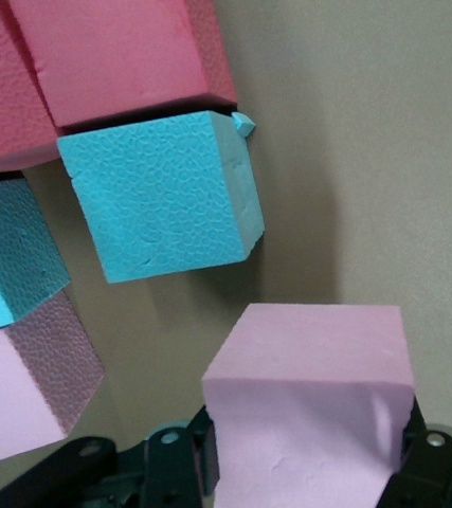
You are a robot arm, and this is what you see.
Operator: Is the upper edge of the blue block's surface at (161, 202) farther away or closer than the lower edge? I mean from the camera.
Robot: closer
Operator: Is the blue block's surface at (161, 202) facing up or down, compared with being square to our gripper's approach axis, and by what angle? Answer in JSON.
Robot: {"direction": "down", "degrees": 11}
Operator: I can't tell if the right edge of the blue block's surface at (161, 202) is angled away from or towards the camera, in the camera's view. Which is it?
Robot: towards
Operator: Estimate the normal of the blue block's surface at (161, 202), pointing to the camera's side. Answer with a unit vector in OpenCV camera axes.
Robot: [-0.23, 0.27, -0.93]
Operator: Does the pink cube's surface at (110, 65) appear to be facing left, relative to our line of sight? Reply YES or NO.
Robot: YES
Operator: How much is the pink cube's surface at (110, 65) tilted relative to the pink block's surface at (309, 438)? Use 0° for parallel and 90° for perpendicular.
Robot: 5°
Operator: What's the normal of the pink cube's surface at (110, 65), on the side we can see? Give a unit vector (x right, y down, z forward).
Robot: [-0.22, 0.26, -0.94]
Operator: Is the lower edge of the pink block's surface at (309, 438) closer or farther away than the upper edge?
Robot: farther away
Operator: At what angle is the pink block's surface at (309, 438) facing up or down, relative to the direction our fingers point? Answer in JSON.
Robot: {"direction": "down", "degrees": 13}
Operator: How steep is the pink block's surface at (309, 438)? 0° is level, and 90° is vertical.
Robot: 4°
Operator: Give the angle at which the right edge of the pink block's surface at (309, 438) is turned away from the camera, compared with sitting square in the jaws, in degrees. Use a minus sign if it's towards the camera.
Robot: -2
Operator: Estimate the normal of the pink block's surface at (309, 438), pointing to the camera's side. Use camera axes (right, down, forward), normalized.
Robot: [-0.29, 0.30, -0.91]
